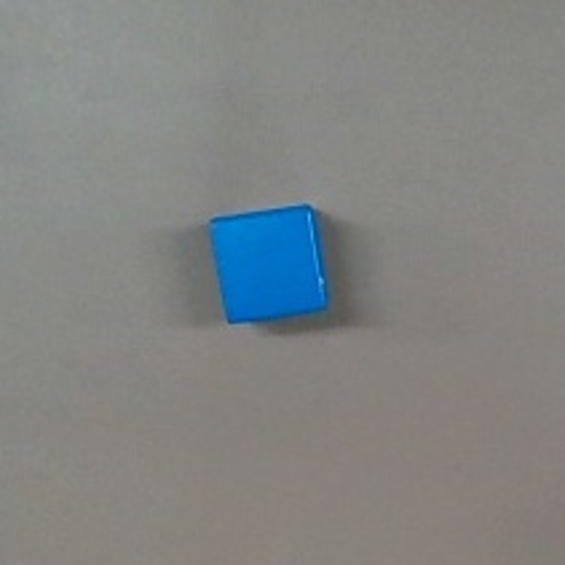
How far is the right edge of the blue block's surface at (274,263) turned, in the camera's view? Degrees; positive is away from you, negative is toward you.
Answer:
-7
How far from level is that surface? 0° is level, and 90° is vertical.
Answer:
3 degrees
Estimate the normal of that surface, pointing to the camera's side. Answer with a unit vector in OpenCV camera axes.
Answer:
(-0.11, 0.02, -0.99)
